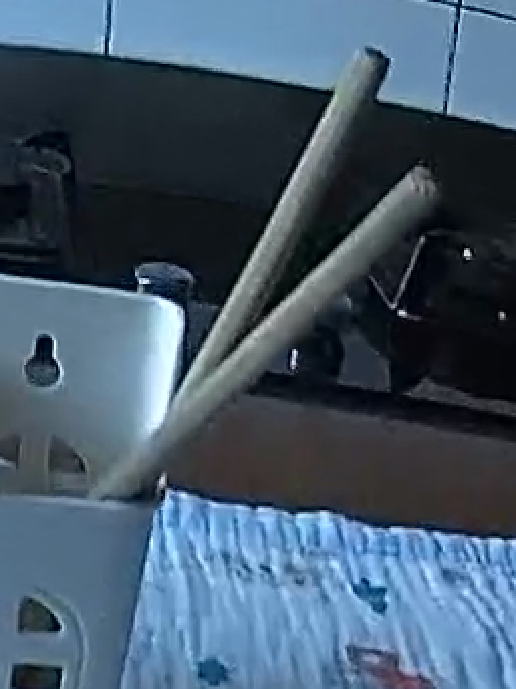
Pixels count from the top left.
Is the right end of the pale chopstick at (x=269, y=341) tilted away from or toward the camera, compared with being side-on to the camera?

Toward.

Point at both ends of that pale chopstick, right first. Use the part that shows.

(x=432, y=177) and (x=101, y=502)

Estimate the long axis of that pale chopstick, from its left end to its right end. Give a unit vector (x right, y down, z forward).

x=0.59, y=-0.57, z=-0.57

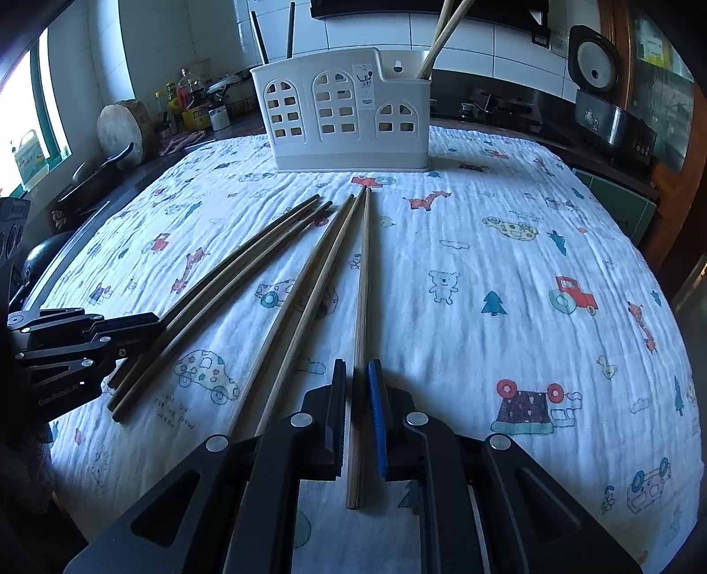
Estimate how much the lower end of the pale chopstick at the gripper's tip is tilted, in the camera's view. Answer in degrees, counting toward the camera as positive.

41

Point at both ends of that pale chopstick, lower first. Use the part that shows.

(x=351, y=509) and (x=367, y=189)

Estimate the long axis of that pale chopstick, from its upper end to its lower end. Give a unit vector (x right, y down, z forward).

x=-0.06, y=0.75, z=-0.66

